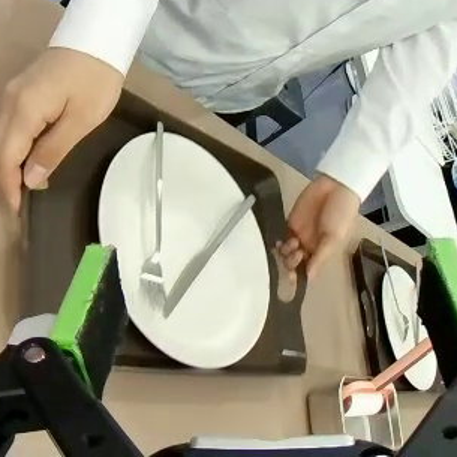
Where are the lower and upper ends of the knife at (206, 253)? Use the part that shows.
(159, 312) and (252, 194)

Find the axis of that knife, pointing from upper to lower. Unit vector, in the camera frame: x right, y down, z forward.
(-0.43, 0.56, -0.71)

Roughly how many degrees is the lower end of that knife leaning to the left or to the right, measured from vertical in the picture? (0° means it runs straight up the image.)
left by 38 degrees

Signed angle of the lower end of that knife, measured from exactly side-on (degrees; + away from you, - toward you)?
-43

